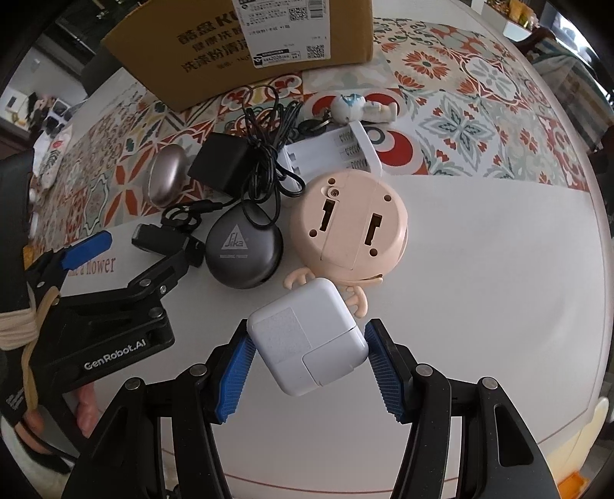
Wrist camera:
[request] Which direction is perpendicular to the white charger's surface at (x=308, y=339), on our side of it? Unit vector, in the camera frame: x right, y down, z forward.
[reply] (-0.03, -0.23, -0.97)
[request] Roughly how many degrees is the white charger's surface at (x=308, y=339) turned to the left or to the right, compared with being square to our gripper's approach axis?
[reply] 1° to the left.
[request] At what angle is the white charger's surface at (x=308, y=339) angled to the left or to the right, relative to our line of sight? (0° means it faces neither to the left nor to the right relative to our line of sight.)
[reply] 1° to the left.
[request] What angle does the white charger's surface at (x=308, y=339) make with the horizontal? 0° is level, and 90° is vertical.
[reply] 10°.
